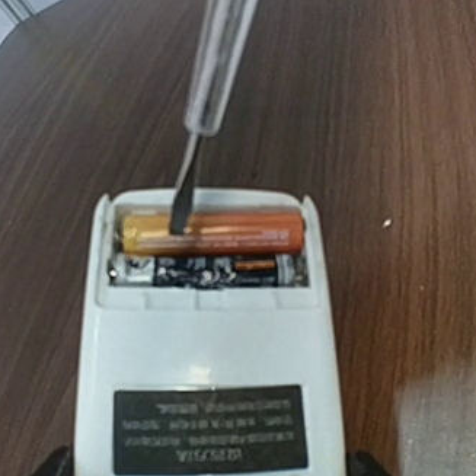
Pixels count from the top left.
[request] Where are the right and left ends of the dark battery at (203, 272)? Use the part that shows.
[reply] (296, 272) and (111, 270)
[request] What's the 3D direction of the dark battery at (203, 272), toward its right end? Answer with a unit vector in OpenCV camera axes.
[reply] (0.99, 0.01, 0.11)
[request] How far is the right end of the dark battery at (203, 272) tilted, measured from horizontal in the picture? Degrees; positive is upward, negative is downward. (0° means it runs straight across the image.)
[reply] -1
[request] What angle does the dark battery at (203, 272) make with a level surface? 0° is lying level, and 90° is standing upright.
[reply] 30°
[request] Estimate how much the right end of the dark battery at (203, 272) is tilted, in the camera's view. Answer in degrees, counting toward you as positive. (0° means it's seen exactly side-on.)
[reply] -2
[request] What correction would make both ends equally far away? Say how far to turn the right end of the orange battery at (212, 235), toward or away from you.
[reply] turn it 3° toward me
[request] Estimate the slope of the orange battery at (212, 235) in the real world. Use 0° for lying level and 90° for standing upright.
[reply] 27°
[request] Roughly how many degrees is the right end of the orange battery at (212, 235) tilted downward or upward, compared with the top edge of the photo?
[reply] 2° upward
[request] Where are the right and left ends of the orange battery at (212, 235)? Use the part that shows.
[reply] (303, 231) and (121, 239)
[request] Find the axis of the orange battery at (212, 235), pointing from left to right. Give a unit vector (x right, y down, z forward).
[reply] (0.99, -0.04, 0.10)
